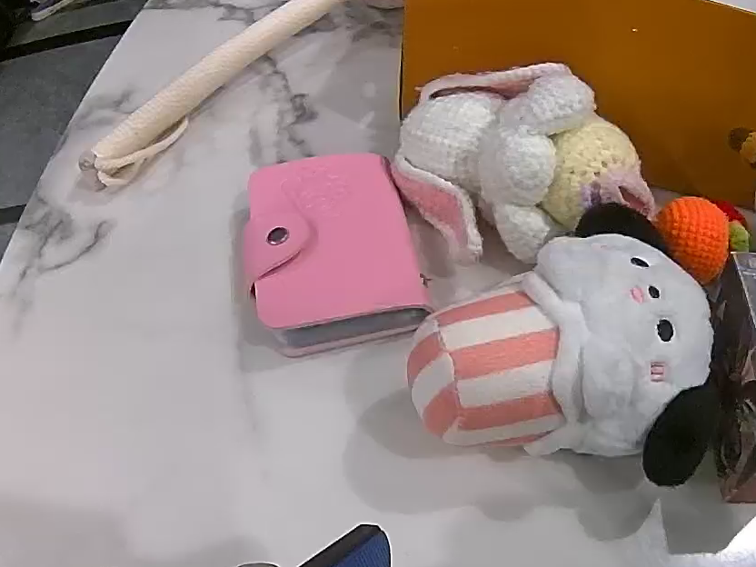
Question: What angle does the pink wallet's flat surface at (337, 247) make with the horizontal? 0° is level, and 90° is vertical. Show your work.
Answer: Normal (right, down, forward): [-0.01, -0.64, -0.77]
Up: [-0.06, -0.64, -0.77]
Result: 3°.

